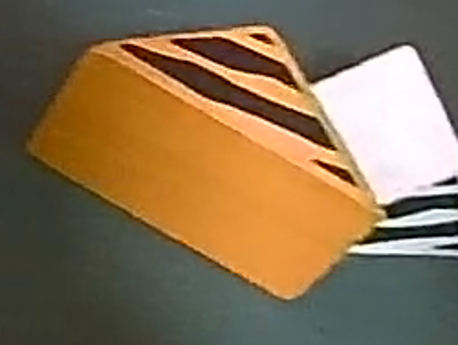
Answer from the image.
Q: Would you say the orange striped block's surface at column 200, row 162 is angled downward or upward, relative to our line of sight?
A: Down.
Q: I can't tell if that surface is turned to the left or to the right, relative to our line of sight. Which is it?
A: Left.
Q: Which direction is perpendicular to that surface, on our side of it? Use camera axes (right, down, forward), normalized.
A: x=-0.16, y=0.65, z=-0.74
